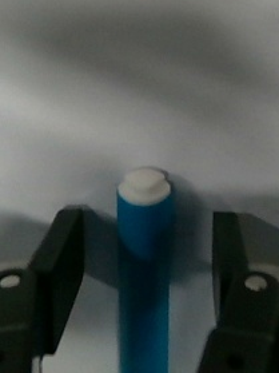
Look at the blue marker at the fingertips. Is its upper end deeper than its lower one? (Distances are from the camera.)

nope

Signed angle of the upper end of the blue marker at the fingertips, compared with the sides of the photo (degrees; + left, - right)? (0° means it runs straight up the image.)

-2

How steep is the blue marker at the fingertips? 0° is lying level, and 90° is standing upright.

0°

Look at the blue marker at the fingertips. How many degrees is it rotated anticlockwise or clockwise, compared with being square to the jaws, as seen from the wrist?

clockwise by 3°

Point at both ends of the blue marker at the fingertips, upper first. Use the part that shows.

(148, 167) and (142, 372)

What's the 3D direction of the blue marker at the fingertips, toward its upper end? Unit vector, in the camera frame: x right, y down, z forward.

(0.01, -0.90, -0.43)

